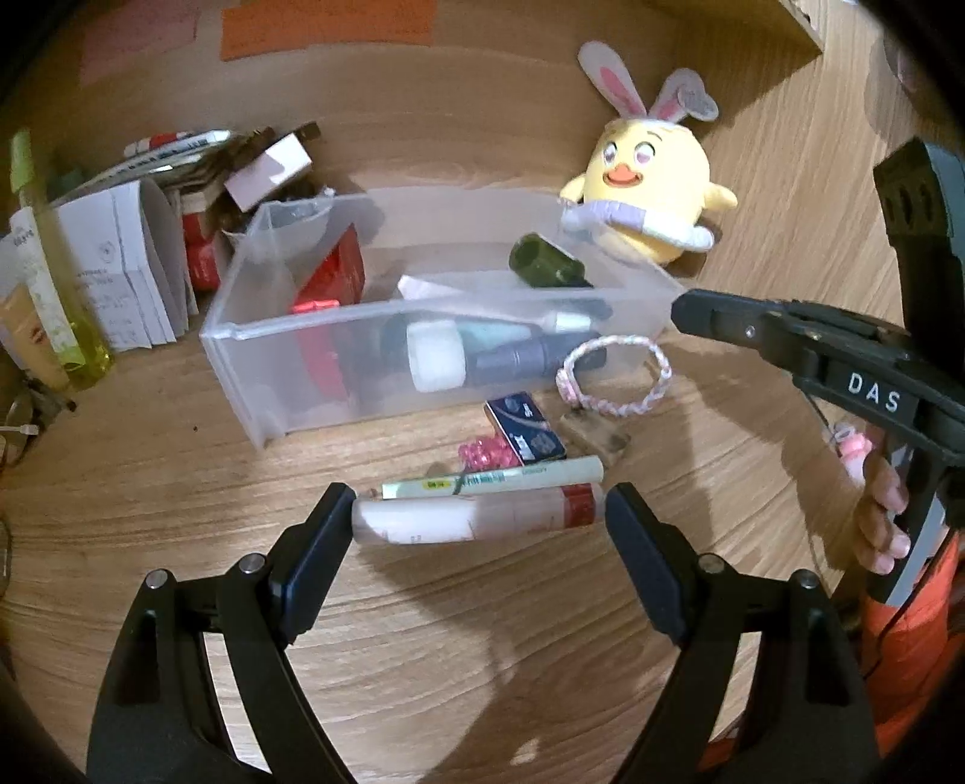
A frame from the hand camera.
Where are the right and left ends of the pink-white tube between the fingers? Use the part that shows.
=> <604, 501> and <352, 524>
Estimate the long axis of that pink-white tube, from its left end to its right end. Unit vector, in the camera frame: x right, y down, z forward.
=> [0.99, -0.05, 0.14]
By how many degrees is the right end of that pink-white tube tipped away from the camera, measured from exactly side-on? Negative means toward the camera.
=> 7
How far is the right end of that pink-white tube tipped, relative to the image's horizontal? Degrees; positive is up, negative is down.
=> 5
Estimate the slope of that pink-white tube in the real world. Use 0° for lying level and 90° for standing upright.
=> 3°.
